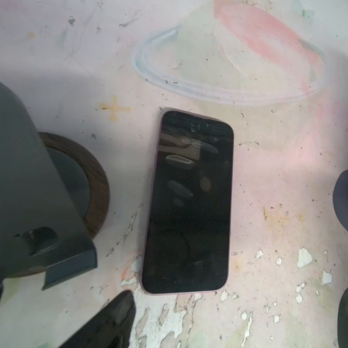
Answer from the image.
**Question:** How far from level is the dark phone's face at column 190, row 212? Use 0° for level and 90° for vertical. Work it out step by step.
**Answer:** Normal (right, down, forward): [0.12, -0.23, -0.96]
Up: [0.12, -0.25, -0.96]
Result: 1°

